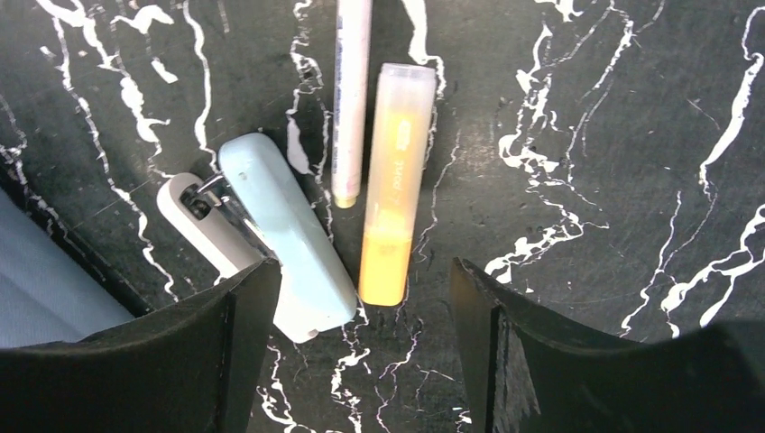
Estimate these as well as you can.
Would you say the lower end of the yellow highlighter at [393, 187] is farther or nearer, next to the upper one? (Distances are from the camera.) farther
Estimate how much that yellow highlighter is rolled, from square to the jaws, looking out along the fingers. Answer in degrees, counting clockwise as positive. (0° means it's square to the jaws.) 6
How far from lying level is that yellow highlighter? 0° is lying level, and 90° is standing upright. 2°
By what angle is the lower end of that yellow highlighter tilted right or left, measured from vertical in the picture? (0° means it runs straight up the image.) 7° left
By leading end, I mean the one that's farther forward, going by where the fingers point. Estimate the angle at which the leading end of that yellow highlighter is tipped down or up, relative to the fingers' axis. 67° up
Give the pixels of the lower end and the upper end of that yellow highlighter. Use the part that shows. [378, 305] and [408, 64]
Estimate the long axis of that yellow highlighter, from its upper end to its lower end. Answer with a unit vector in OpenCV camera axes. x=-0.10, y=0.89, z=0.44
